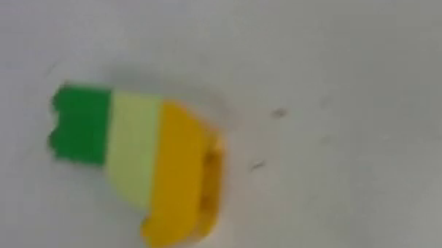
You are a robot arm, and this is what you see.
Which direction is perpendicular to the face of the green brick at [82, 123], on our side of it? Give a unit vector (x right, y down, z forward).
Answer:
[-0.22, -0.21, -0.95]
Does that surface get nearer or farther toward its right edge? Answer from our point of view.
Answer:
Nearer
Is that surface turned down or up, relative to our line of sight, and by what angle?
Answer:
Up by 12 degrees
